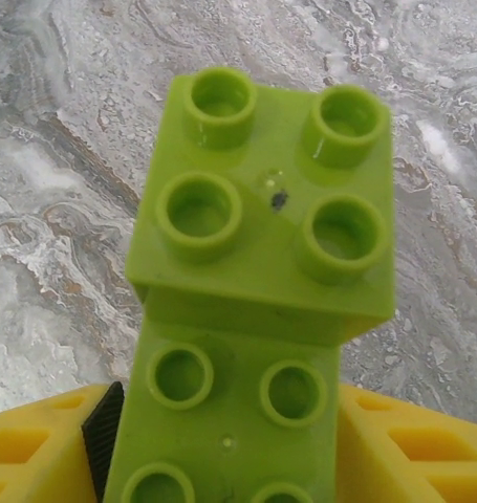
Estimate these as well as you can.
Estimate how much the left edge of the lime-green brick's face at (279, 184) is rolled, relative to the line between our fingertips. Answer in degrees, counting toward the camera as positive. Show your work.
Normal (right, down, forward): (0.09, -0.36, -0.93)
Line between the fingertips: (1.00, 0.00, 0.04)
Result: 3

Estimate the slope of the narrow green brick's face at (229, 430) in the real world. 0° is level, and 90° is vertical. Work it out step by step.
Normal (right, down, forward): (0.08, -0.23, -0.97)
Up: (0.09, -0.36, -0.93)
Result: 8°.

